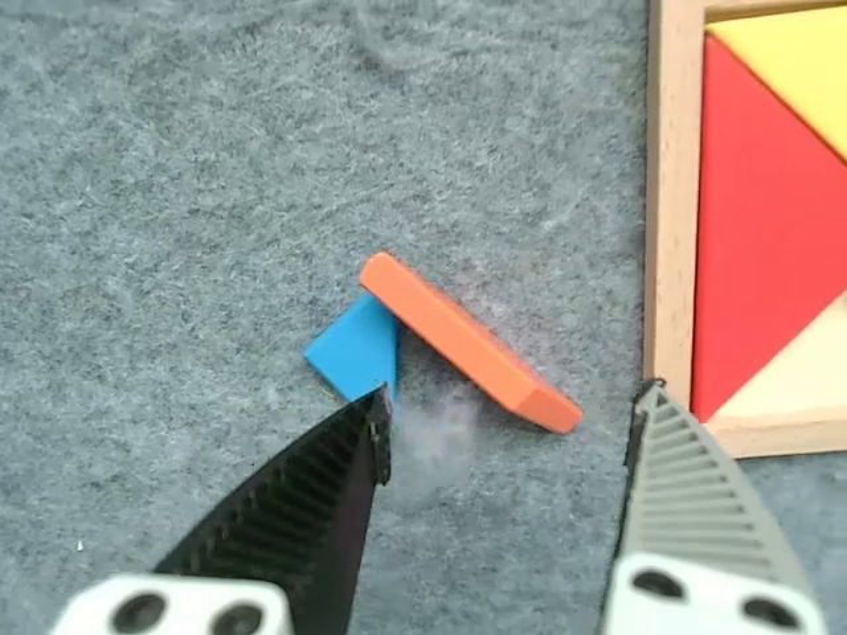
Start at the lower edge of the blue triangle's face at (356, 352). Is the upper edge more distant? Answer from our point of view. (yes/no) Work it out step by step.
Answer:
Normal (right, down, forward): x=-0.07, y=0.25, z=-0.97
Result: no
